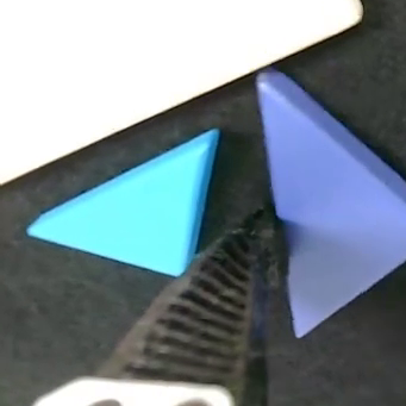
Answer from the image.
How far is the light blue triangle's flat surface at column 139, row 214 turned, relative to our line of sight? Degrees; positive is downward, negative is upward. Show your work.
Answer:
Normal (right, down, forward): (-0.29, 0.51, -0.81)
Result: 35
